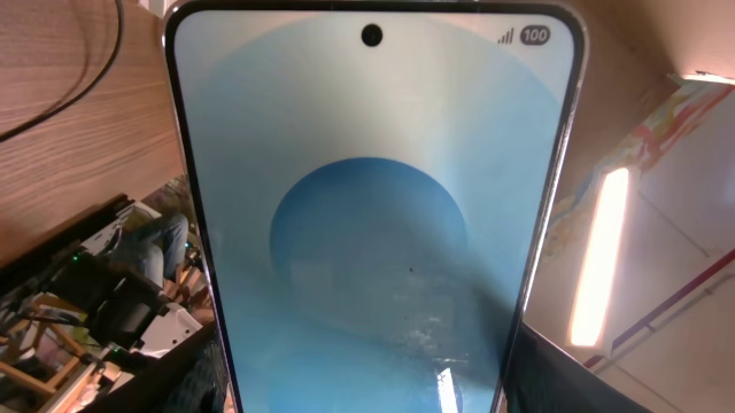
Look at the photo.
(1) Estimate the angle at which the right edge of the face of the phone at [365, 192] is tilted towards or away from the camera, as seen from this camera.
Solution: towards by 2 degrees
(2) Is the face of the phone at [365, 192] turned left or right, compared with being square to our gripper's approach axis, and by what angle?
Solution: left by 2 degrees
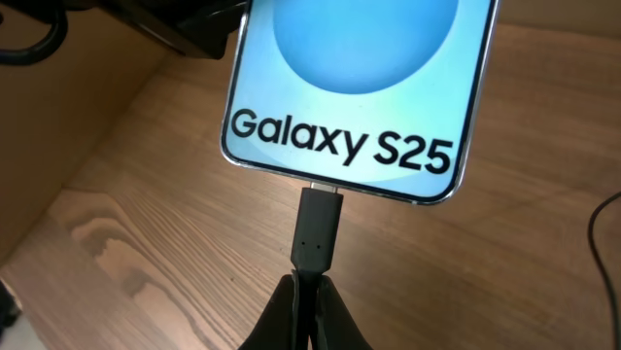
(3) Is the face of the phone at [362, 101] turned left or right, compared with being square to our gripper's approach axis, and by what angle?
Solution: left by 18 degrees
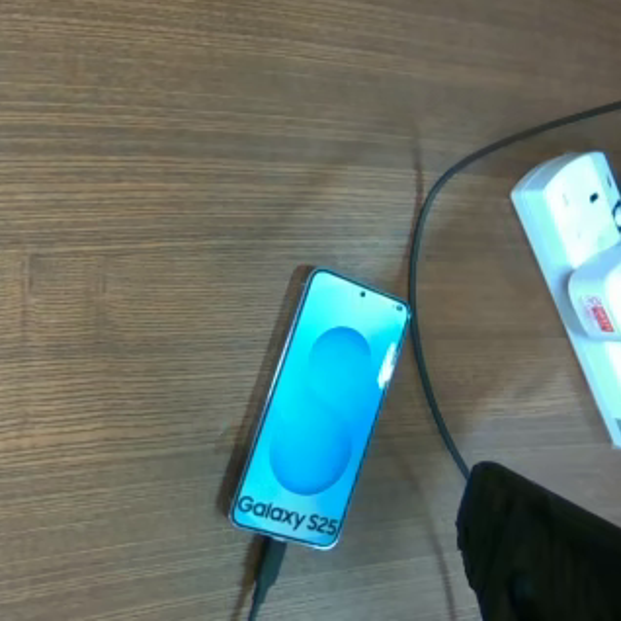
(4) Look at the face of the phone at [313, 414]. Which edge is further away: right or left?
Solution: right
